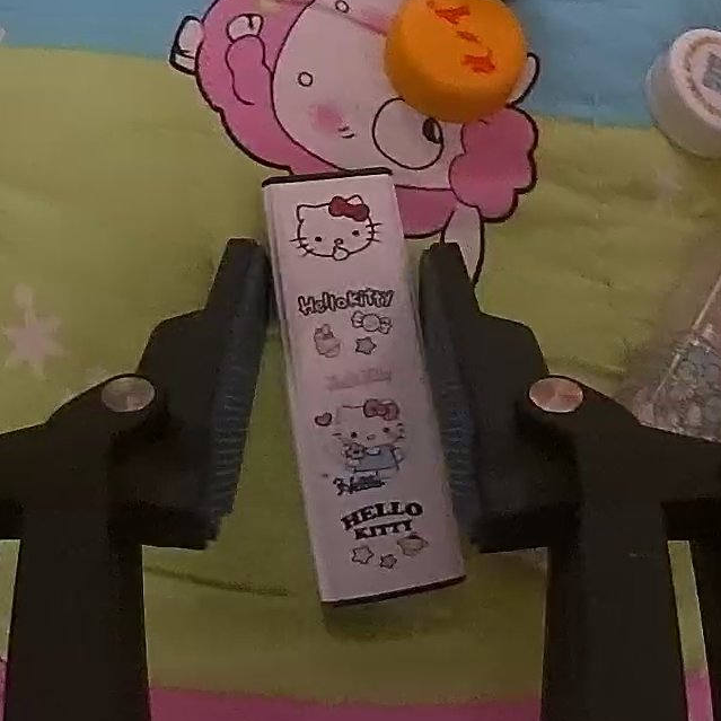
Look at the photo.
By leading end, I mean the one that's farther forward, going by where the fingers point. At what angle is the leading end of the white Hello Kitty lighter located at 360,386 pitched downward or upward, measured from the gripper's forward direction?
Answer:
Up by 46 degrees
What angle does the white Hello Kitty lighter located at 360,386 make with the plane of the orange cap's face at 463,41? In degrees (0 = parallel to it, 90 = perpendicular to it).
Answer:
4 degrees
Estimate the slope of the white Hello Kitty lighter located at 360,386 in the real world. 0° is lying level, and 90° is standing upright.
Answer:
1 degree
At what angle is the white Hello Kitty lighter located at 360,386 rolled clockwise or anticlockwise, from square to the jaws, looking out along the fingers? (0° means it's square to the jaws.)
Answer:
Anticlockwise by 12 degrees
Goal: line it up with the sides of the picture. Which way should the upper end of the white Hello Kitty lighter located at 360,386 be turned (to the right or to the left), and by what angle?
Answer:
Turn it right by 10 degrees
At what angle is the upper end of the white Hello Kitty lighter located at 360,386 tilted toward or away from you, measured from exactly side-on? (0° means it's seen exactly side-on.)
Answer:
Away by 4 degrees
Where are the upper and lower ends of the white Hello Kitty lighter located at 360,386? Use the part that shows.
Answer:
325,173 and 396,595
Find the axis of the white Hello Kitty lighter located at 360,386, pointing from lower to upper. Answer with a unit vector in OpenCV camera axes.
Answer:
[-0.16, -0.98, 0.10]
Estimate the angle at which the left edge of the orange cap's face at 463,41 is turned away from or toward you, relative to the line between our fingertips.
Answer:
Toward by 6 degrees
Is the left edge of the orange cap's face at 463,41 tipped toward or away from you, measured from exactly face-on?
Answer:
Toward
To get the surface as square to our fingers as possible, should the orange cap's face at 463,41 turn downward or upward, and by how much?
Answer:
Turn it down by 42 degrees
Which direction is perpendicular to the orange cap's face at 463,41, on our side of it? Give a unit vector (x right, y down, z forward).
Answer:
[0.14, -0.06, -0.99]
